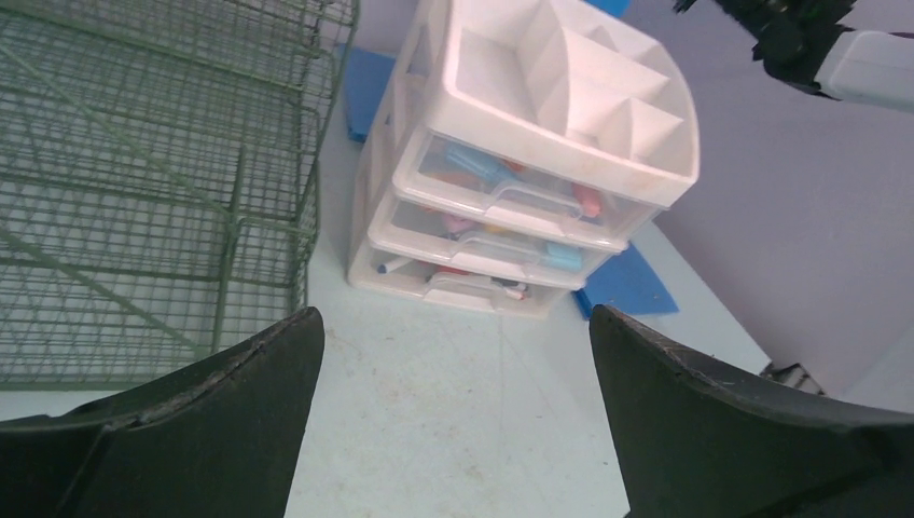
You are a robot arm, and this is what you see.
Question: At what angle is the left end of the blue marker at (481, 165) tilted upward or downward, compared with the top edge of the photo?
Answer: Up by 25 deg

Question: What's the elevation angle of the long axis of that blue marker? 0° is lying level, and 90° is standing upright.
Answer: 3 deg

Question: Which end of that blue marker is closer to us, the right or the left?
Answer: Left

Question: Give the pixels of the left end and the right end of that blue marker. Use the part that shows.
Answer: (446, 149) and (516, 181)

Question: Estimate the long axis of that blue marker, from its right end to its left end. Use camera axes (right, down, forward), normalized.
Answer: [-0.88, -0.33, -0.34]

